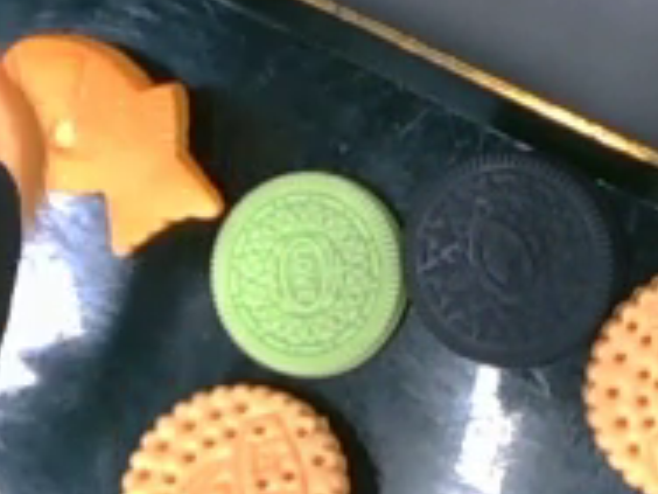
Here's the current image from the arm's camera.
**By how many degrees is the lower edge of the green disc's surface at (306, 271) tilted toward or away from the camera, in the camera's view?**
1 degree away

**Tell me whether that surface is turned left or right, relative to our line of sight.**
left

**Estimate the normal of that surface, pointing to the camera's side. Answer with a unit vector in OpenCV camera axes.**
[-0.33, 0.00, -0.94]

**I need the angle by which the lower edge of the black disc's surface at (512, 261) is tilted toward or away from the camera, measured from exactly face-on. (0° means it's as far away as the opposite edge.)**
2 degrees away

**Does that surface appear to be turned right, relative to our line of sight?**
no

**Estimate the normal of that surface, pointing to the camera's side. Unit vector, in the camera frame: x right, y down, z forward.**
[-0.32, 0.02, -0.95]

